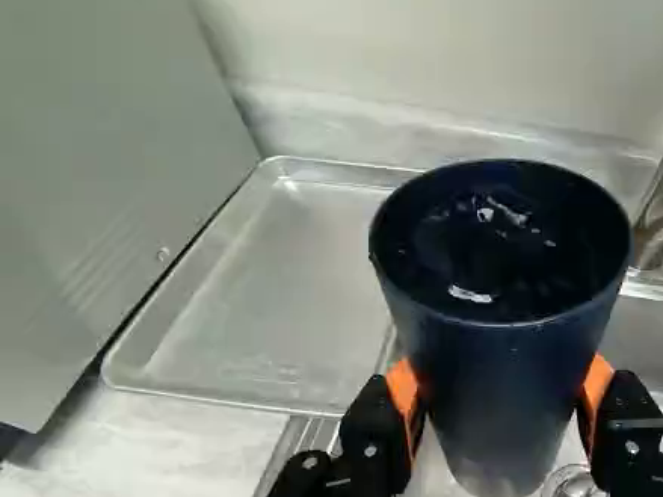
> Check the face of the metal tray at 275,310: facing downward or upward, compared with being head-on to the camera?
Up
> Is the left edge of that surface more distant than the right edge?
Yes
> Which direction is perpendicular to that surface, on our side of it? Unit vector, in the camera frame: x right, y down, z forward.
(-0.26, -0.68, -0.68)
